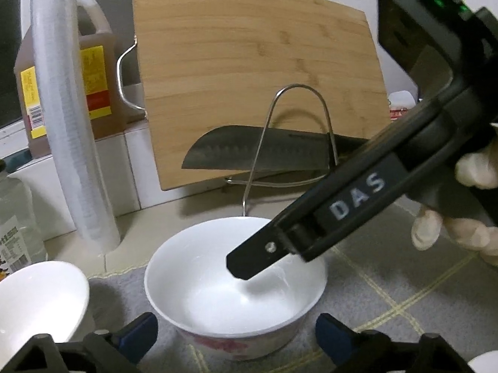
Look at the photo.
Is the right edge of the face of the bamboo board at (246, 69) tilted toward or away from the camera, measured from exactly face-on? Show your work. Normal (right, down, forward): [0.40, 0.02, -0.92]
Result: away
